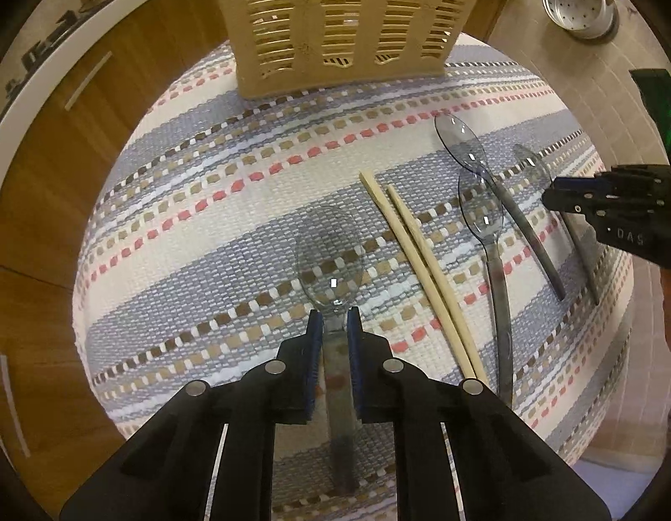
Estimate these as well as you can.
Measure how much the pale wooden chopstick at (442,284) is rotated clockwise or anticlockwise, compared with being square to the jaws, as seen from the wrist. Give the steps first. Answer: Ends: upper (388,185); lower (485,387)
Axis, lower to upper (right, down, forward): (-0.44, -0.89, 0.15)
Fingers: (-0.01, -0.29, 0.96)
Result: Anticlockwise by 29 degrees.
